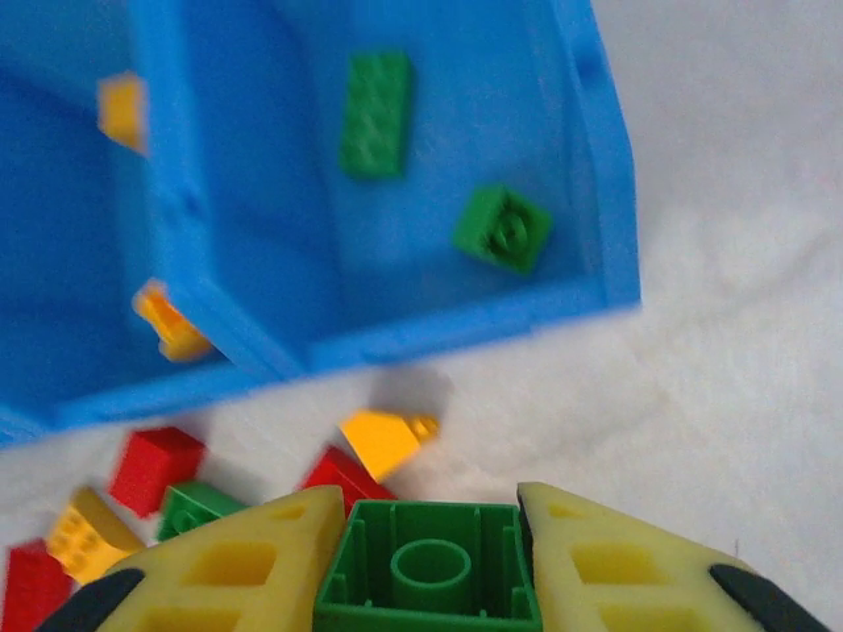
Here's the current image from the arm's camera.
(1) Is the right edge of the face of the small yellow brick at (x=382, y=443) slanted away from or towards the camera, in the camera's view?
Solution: towards the camera
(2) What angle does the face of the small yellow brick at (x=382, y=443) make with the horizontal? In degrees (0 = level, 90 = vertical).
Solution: 1 degree
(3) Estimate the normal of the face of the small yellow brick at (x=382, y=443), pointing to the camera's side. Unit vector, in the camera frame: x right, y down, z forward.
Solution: x=-0.28, y=-0.10, z=-0.96
